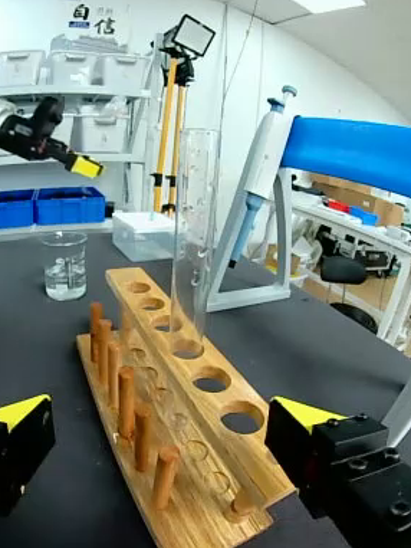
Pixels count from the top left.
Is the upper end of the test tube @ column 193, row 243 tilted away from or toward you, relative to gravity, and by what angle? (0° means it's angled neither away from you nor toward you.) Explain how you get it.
Ends: upper column 200, row 129; lower column 184, row 357
Axis, lower to upper (right, down, forward): x=0.09, y=-0.92, z=-0.38
Up: x=0.12, y=-0.92, z=-0.36
Result: Toward by 1°.
